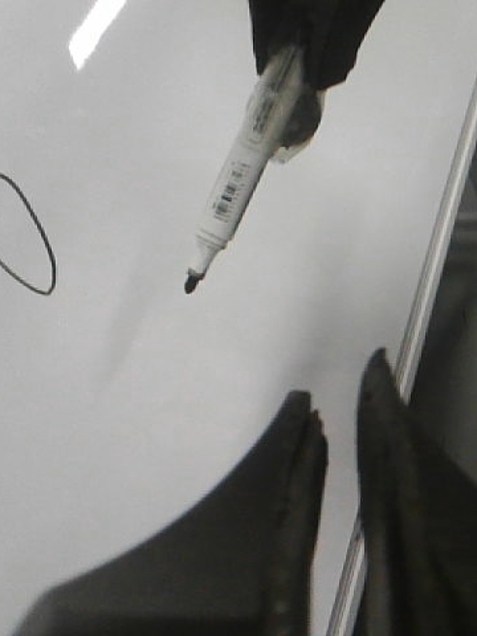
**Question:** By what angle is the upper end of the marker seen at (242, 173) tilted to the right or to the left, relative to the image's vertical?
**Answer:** to the right by 26°

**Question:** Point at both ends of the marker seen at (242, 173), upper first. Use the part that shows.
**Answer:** (301, 49) and (184, 292)

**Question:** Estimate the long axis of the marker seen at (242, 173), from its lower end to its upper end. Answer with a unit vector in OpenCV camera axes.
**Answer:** x=0.43, y=-0.88, z=-0.19

